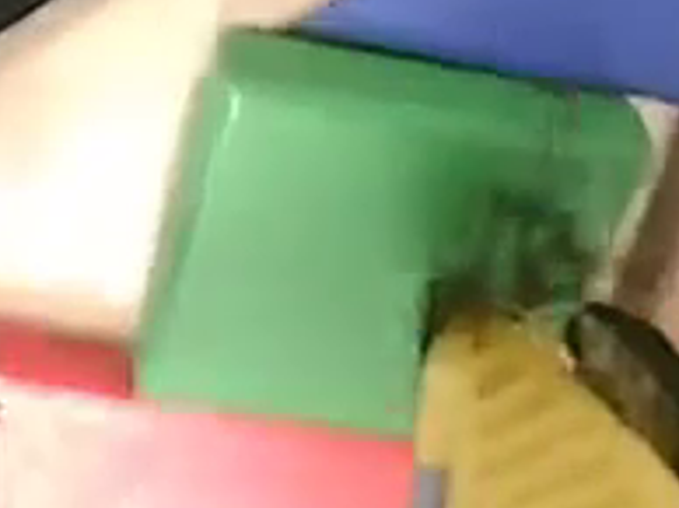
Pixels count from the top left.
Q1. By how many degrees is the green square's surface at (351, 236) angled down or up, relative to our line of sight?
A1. 34 degrees down.

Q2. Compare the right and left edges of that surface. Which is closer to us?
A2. Left.

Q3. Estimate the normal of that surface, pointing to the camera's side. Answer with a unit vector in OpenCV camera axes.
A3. (0.13, 0.57, -0.81)

